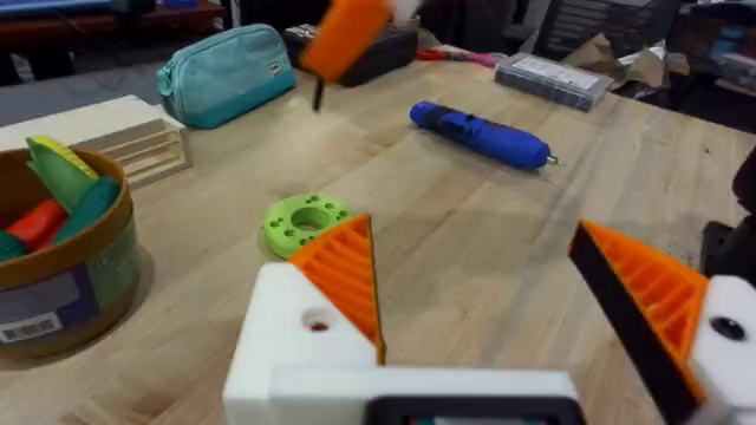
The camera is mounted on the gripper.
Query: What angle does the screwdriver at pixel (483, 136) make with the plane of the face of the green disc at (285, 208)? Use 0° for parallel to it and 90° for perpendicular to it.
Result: 2 deg
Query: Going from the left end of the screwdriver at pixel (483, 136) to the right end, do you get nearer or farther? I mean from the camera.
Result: nearer
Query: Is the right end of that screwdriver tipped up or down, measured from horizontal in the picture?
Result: down
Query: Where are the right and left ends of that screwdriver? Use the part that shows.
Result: (561, 164) and (410, 109)
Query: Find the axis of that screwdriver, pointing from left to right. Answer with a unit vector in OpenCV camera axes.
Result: x=0.77, y=0.41, z=-0.48
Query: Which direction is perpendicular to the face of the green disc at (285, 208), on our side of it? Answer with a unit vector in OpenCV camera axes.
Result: x=0.10, y=-0.79, z=-0.60
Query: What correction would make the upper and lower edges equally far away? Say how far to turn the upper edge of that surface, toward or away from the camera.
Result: turn it 53 deg toward the camera
